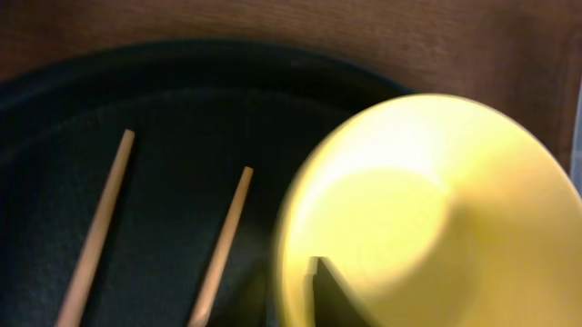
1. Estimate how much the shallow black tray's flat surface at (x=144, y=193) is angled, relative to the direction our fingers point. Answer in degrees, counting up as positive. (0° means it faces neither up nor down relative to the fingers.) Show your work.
Normal (right, down, forward): x=0.11, y=-0.07, z=-0.99
Fingers: x=0.00, y=-0.42, z=0.91
Result: 29
